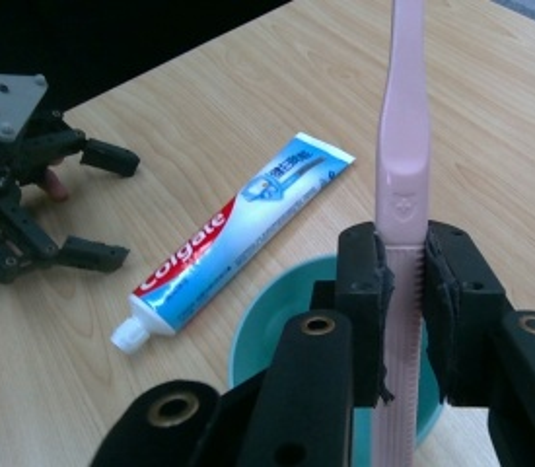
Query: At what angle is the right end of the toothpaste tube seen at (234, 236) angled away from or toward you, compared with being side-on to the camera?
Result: away by 20°
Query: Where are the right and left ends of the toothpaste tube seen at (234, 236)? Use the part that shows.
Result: (335, 139) and (118, 347)
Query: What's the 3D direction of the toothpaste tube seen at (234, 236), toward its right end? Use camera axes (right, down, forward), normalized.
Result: x=0.65, y=-0.67, z=0.35
